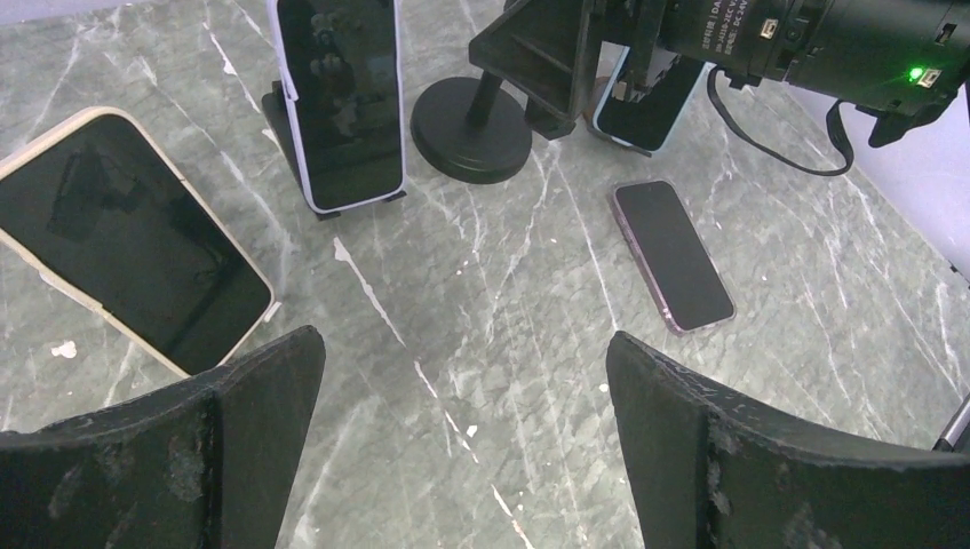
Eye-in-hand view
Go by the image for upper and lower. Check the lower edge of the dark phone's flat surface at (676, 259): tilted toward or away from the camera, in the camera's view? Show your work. Normal (right, down, forward): [0.25, -0.39, -0.88]
Result: Toward
